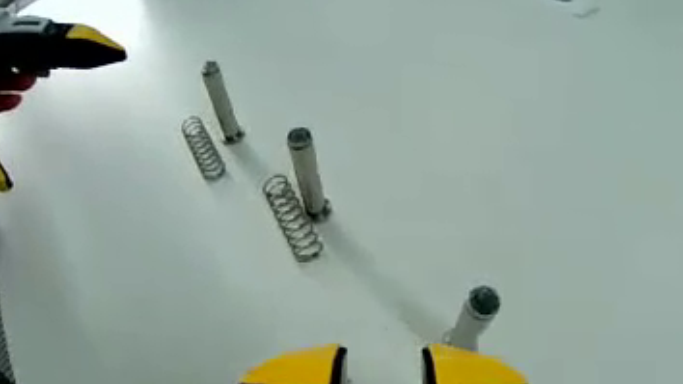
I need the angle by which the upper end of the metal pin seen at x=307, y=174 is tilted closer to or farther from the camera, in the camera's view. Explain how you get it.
Ends: upper x=296, y=127; lower x=319, y=220
Axis, lower to upper (right, down, forward): x=-0.10, y=-0.61, z=-0.79
Result: Closer to the camera by 49 degrees.
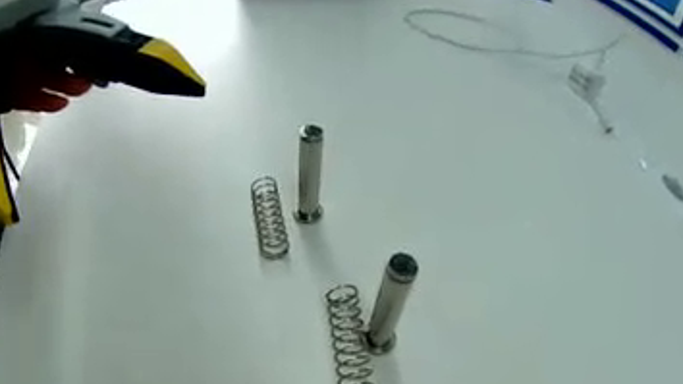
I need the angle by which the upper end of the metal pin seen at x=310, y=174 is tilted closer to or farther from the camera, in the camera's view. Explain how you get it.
Ends: upper x=311, y=126; lower x=309, y=222
Axis, lower to upper (right, down, forward): x=0.07, y=-0.73, z=-0.68
Result: Closer to the camera by 41 degrees.
